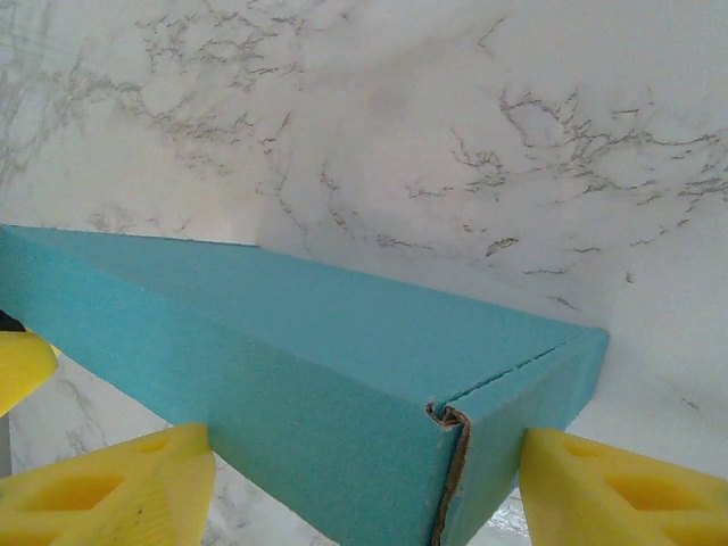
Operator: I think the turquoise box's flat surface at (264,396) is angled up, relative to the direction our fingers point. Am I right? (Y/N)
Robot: Y
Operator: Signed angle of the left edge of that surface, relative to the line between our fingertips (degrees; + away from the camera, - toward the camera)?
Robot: 35
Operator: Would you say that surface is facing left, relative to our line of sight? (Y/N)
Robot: Y
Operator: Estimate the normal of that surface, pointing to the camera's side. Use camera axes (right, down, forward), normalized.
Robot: x=-0.58, y=-0.01, z=-0.82
